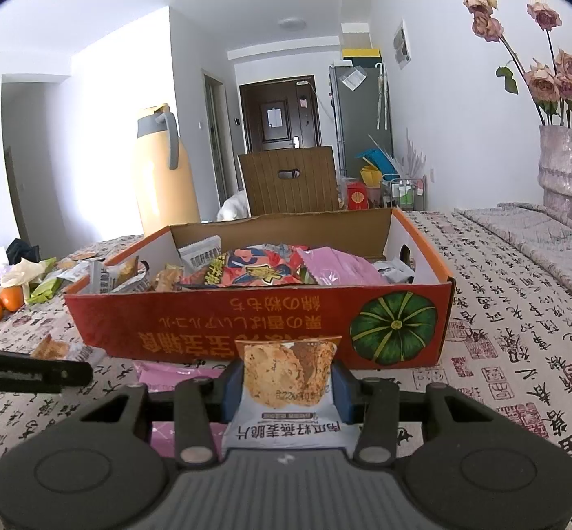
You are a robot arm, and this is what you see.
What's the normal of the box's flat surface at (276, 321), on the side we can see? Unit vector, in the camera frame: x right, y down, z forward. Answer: (-0.15, 0.42, -0.90)
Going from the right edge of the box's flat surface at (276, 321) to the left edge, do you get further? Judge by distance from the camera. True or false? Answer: True
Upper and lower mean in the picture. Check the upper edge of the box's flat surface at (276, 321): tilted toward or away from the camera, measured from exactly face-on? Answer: Toward
